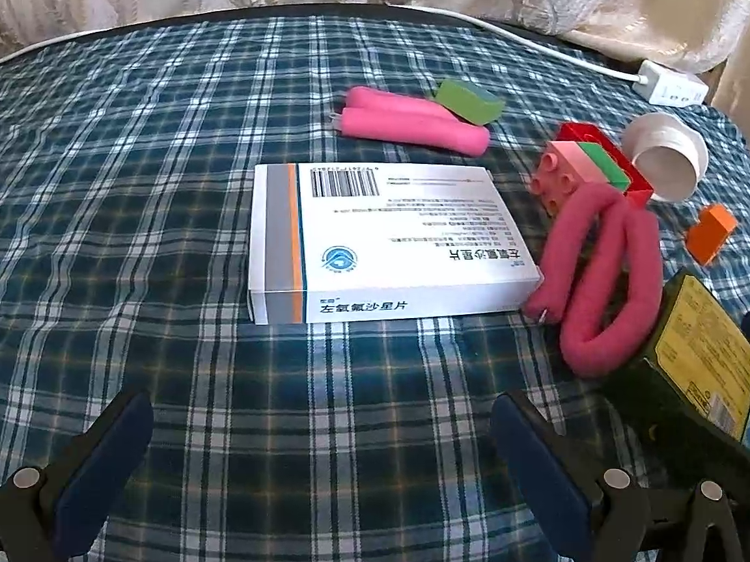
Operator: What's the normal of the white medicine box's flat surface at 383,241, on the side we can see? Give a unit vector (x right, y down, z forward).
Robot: (0.14, -0.58, -0.81)
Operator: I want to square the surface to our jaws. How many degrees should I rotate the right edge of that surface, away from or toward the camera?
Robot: Turn it toward the camera by 1°.
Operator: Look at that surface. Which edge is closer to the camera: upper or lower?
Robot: Lower.
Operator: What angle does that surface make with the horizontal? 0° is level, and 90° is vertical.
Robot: 0°.
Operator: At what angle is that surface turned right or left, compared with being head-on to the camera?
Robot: Right by 12°.
